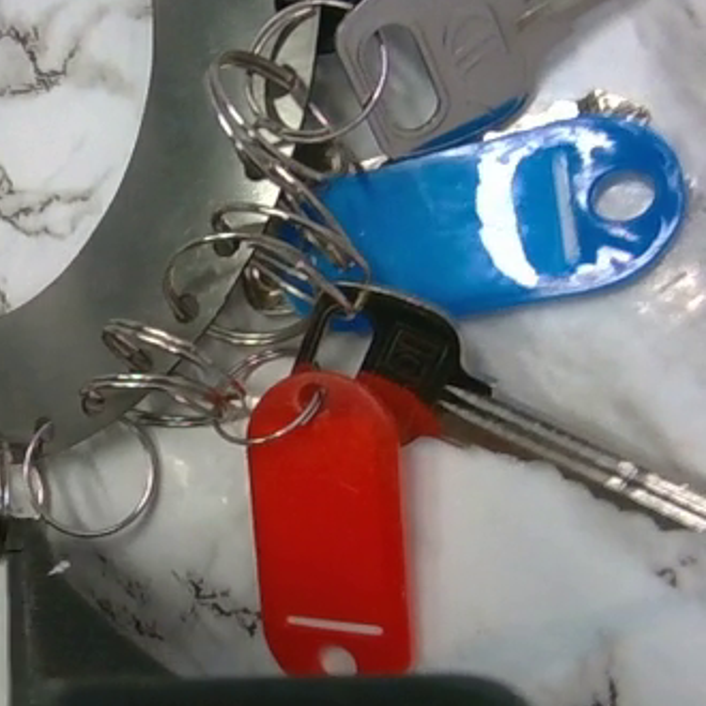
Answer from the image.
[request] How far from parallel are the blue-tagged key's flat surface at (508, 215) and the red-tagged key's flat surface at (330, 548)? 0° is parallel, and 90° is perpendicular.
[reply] 12 deg
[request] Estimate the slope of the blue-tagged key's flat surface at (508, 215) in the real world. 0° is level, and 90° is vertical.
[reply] 7 deg
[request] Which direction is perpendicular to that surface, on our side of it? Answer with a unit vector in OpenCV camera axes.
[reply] (-0.15, -0.06, -0.99)
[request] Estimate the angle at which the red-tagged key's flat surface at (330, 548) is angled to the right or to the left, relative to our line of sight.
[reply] 21 deg left
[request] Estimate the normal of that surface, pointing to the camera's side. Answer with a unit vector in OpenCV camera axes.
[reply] (-0.32, 0.05, -0.94)
